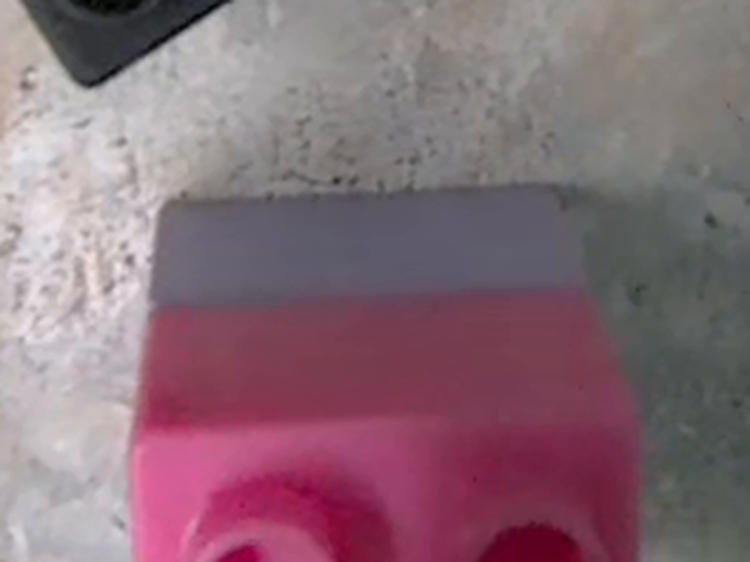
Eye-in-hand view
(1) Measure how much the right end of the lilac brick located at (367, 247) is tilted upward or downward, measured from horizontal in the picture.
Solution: 2° up
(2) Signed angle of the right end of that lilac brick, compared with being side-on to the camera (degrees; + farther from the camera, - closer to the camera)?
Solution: 2
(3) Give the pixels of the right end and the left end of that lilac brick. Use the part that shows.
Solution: (584, 239) and (148, 256)
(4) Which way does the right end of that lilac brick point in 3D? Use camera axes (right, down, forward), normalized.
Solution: [1.00, -0.04, 0.04]
